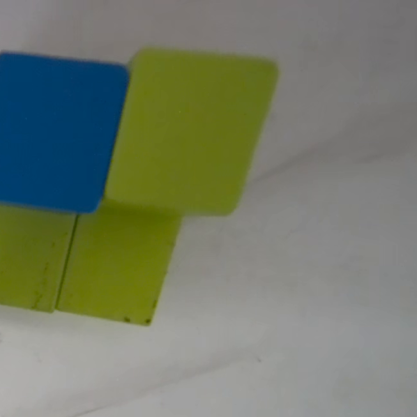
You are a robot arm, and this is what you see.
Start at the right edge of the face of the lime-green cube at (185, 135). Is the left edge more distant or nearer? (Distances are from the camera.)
nearer
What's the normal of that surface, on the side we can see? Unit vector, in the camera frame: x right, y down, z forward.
x=0.41, y=0.00, z=-0.91
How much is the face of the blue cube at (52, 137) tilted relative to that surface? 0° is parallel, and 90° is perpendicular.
1 degree
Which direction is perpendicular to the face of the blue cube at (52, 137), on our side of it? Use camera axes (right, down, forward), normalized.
x=0.40, y=0.01, z=-0.92
